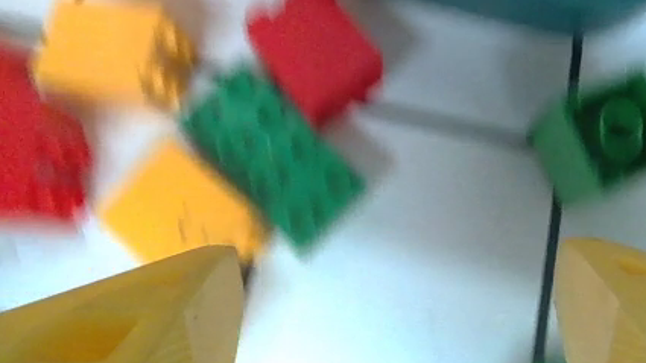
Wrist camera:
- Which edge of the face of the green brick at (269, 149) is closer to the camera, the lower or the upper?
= lower
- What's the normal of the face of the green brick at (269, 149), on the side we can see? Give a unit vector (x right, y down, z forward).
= x=-0.08, y=-0.16, z=-0.98
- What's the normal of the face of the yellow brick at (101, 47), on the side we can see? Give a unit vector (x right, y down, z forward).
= x=-0.09, y=-0.16, z=-0.98
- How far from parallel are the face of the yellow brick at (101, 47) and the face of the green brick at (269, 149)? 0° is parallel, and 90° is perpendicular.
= 1°
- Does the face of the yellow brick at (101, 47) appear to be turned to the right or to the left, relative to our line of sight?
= left
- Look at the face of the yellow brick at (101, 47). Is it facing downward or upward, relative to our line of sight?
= up
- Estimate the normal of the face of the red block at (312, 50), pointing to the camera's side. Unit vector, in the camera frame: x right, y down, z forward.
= x=-0.10, y=-0.15, z=-0.98
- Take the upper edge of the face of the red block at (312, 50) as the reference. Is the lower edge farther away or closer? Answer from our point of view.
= closer
